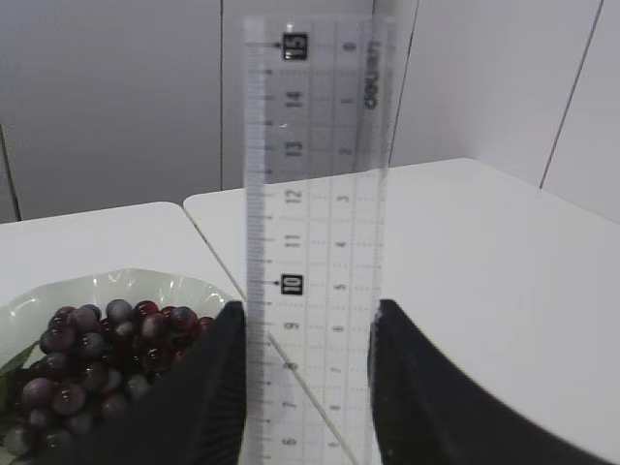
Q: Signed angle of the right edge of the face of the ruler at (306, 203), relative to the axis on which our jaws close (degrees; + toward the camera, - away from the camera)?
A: 4
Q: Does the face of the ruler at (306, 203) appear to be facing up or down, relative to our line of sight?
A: down
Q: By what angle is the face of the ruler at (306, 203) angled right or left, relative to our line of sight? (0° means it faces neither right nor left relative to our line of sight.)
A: 3 degrees left
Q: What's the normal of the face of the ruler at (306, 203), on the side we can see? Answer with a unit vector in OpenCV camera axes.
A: x=-0.04, y=0.22, z=-0.97
